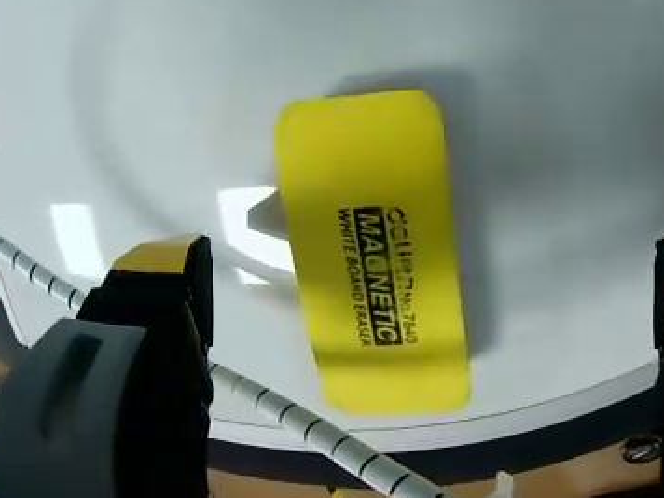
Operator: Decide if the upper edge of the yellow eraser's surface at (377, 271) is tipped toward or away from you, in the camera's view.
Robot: toward
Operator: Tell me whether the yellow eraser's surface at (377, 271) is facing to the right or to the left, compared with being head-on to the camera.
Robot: left
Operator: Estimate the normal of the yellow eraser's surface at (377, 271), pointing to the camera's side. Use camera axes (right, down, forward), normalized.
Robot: (-0.25, 0.31, -0.92)
